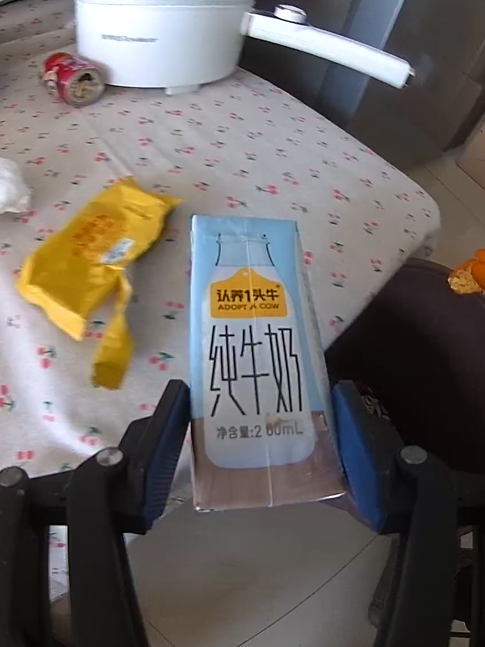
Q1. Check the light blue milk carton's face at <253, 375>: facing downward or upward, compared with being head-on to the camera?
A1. upward

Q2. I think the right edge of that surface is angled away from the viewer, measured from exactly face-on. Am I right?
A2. yes

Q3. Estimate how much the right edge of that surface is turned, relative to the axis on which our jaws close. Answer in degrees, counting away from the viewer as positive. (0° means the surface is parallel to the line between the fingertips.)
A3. 8

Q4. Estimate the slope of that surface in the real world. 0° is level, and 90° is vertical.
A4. 4°

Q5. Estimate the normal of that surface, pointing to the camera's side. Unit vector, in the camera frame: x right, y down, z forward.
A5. (0.11, -0.50, -0.86)

